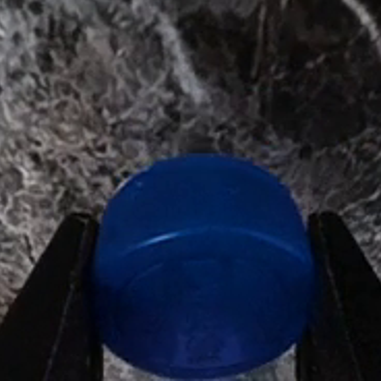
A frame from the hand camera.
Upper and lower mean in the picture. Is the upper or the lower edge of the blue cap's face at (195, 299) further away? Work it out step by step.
Normal (right, down, forward): [0.00, 0.45, -0.89]
Result: the lower edge
